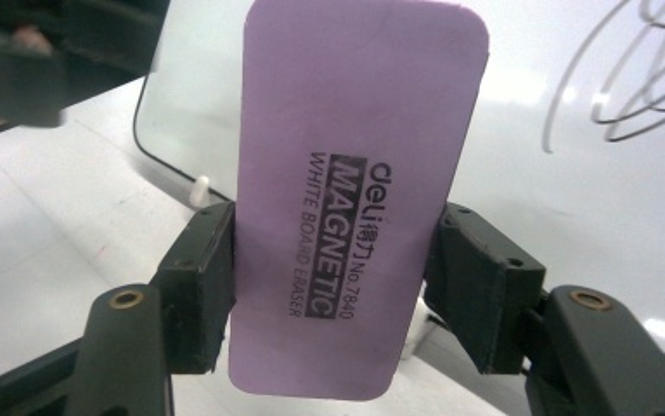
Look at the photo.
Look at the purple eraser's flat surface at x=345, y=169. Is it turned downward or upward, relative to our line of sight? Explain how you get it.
Normal (right, down, forward): [0.00, 0.31, -0.95]
Result: downward
